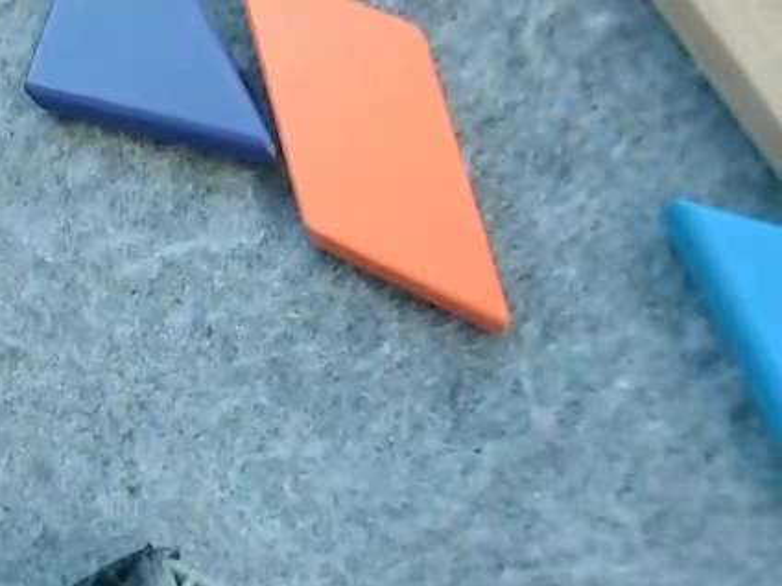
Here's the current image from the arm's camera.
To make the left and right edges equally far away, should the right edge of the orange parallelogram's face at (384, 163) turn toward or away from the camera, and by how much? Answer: turn it away from the camera by 2 degrees
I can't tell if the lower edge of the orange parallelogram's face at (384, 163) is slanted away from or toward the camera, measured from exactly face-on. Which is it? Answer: toward
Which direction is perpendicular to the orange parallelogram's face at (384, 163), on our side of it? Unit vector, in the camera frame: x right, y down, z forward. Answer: (-0.02, -0.24, -0.97)
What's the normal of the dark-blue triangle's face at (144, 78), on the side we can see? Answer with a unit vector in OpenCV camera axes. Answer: (-0.05, -0.22, -0.97)
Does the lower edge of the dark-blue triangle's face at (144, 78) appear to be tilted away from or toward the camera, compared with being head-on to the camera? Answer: toward
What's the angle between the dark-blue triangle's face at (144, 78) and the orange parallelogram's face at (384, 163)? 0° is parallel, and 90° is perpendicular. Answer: 2 degrees
